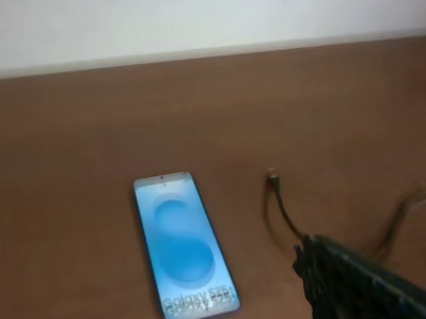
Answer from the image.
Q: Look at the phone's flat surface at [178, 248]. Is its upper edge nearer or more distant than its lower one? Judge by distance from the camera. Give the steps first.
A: Normal (right, down, forward): x=0.14, y=-0.64, z=-0.76
Result: More distant
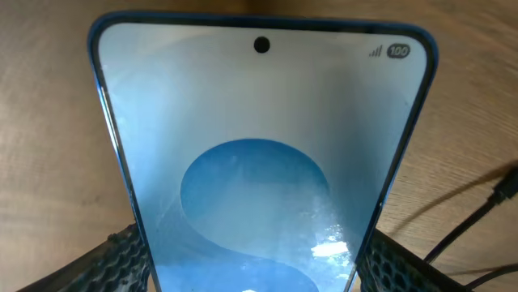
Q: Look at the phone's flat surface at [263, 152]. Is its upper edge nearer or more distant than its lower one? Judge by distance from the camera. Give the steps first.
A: Normal (right, down, forward): x=-0.02, y=0.48, z=-0.88
Result: Nearer
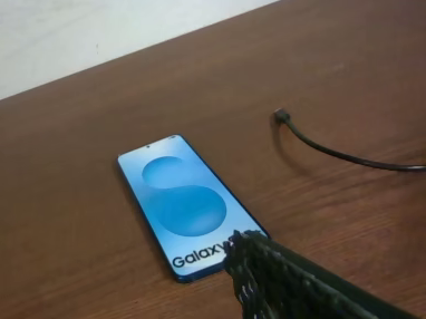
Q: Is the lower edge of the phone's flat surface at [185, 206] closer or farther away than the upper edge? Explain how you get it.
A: Normal (right, down, forward): x=-0.09, y=-0.76, z=-0.65
Result: Closer
